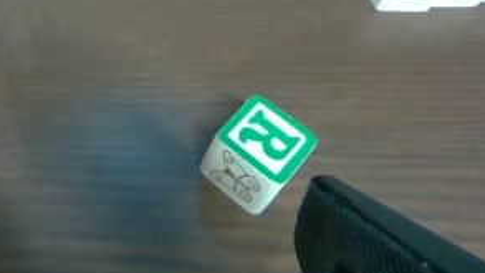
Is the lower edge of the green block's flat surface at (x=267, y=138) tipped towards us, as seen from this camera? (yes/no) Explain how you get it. Normal (right, down, forward): x=0.27, y=-0.47, z=-0.84
Result: Yes.
